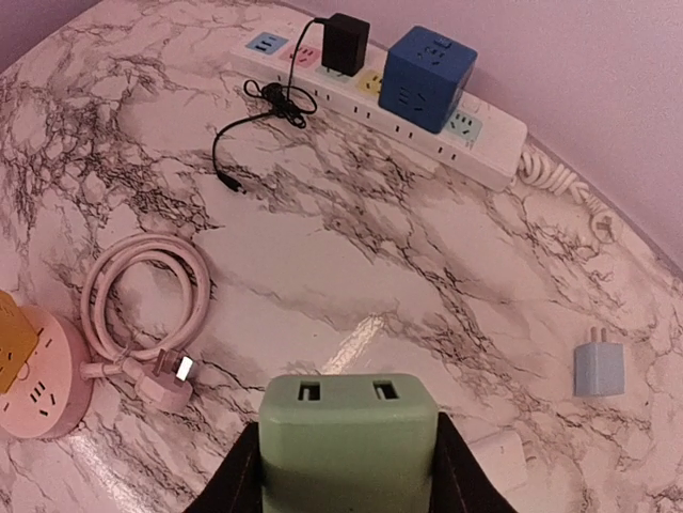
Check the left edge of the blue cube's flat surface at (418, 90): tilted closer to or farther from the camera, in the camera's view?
farther from the camera
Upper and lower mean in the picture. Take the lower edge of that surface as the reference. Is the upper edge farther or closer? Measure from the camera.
closer
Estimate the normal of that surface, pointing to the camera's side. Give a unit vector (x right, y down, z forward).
(-0.50, 0.77, -0.40)
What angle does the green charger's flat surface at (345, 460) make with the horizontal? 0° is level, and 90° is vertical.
24 deg
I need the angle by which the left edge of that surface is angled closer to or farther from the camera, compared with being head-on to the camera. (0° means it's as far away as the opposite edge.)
closer to the camera by 5 deg
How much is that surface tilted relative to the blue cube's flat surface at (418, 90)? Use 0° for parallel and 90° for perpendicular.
68 deg
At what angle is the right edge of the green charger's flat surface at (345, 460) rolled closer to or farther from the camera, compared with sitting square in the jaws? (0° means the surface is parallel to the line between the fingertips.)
farther from the camera by 2 deg
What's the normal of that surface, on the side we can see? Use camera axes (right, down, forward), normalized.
(0.06, 0.01, -1.00)
